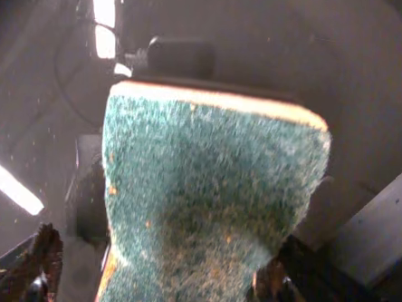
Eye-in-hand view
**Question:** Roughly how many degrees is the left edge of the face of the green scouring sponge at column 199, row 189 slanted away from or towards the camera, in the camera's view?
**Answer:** Towards by 1°

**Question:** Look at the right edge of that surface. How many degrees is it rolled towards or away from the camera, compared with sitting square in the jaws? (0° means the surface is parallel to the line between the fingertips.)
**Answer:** Towards by 5°

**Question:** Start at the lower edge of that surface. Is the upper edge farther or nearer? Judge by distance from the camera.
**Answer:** Nearer

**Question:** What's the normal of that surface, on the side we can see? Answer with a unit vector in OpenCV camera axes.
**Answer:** (0.02, 0.31, -0.95)

